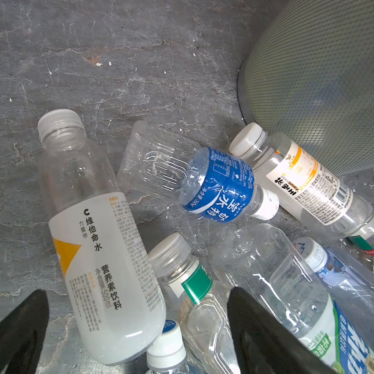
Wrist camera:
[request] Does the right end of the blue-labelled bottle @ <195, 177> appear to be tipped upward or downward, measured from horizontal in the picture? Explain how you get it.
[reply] Ends: right <277, 210>; left <125, 149>
Result: downward
